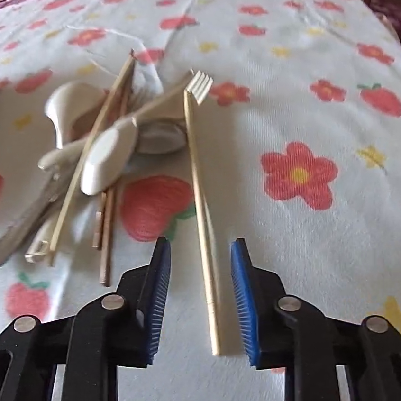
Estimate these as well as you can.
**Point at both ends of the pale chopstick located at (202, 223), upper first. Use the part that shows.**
(186, 90) and (218, 356)

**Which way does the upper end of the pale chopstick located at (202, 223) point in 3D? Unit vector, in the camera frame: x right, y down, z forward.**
(-0.10, -0.84, 0.54)

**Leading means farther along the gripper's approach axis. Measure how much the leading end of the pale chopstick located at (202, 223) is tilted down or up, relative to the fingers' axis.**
up by 37 degrees

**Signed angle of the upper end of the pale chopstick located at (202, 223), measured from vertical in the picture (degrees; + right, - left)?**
-7

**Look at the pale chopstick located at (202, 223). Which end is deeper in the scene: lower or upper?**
the upper end

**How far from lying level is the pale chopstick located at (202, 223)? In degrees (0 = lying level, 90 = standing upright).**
0 degrees

